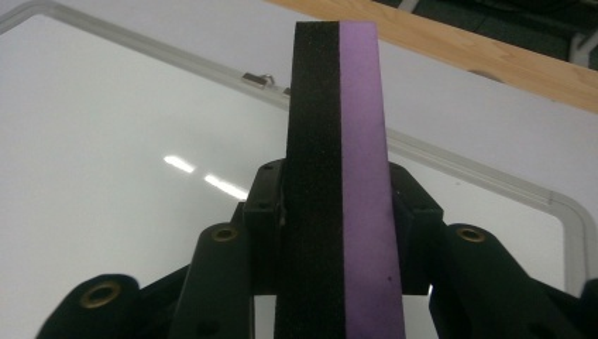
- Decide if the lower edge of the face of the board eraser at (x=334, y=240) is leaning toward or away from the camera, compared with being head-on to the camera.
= Toward
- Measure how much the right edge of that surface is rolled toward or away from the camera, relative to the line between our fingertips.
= Toward by 1°
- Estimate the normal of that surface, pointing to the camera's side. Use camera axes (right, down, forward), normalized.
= (-0.01, -0.47, -0.88)
